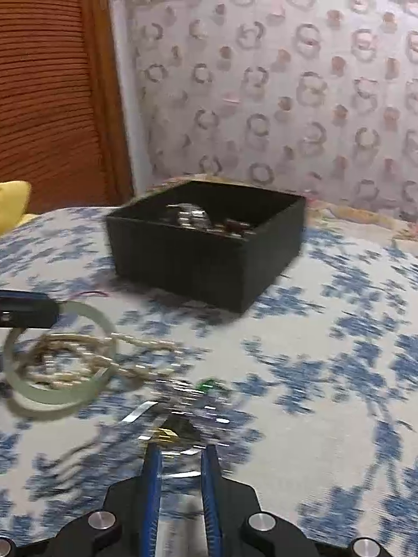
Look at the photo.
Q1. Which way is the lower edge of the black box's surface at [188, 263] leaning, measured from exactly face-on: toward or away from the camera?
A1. away from the camera

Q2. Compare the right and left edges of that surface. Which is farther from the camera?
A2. the left edge

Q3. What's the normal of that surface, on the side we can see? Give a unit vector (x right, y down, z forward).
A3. (-0.53, 0.45, -0.72)

